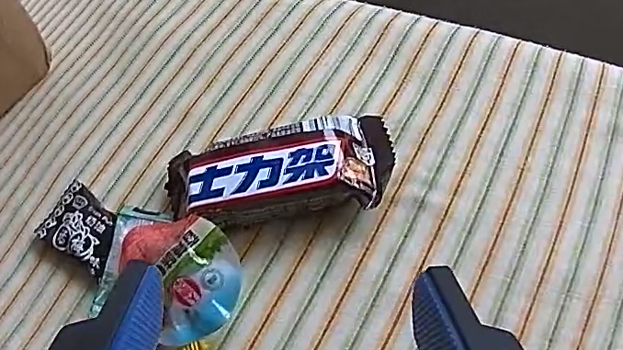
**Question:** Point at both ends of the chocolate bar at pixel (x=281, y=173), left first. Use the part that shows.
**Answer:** (x=168, y=194) and (x=394, y=151)

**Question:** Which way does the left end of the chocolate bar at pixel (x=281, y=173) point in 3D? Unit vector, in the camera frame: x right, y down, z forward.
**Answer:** x=-0.98, y=0.19, z=-0.03

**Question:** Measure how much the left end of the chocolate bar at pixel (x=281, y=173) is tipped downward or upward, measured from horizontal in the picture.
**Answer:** 11° downward

